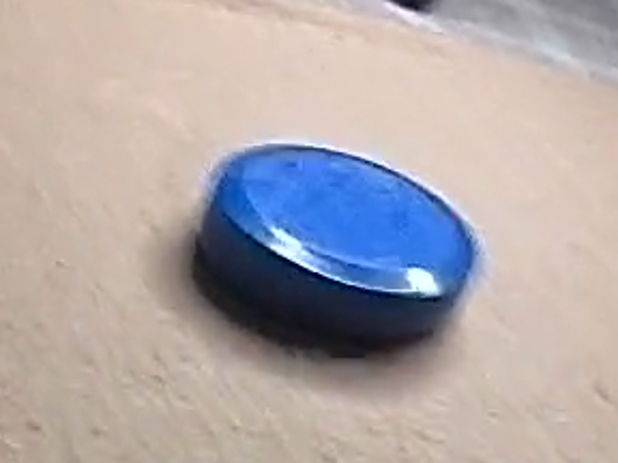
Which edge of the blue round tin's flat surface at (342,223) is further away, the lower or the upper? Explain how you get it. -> Normal (right, down, forward): [0.32, -0.78, -0.54]
Result: upper
